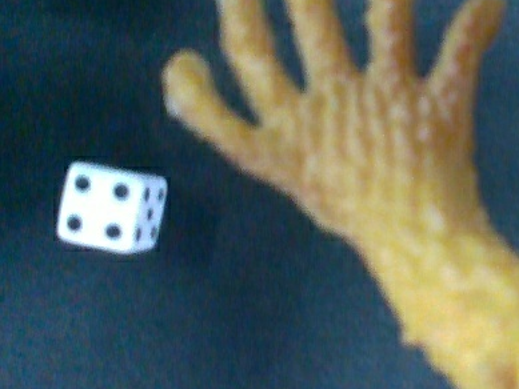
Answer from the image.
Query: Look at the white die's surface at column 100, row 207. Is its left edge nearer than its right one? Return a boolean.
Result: False
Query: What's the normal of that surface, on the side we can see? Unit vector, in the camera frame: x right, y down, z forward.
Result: [-0.23, -0.02, -0.97]
